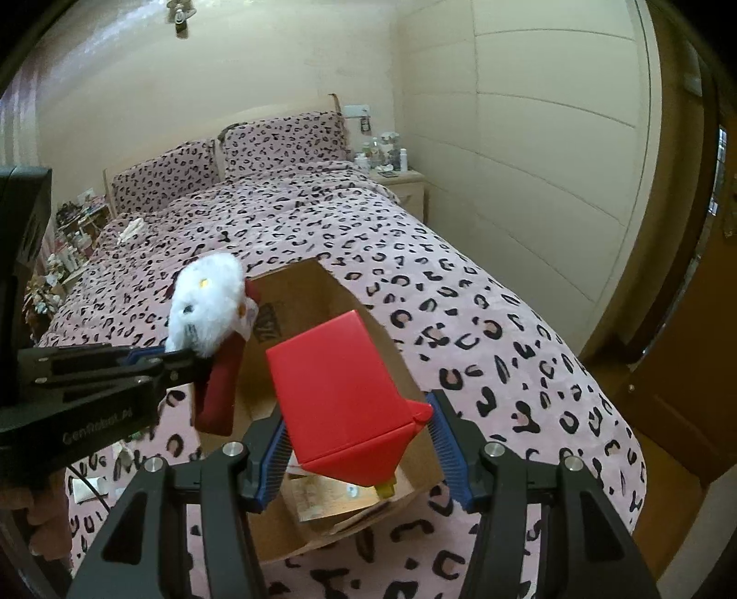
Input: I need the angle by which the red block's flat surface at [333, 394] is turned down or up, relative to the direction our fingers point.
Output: 38 deg up
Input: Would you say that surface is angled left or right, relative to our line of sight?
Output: left
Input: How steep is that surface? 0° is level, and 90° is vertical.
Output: 20 deg
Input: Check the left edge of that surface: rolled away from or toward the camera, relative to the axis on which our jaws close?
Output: away from the camera
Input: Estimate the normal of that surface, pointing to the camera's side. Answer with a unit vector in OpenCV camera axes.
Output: (-0.13, -0.45, -0.89)
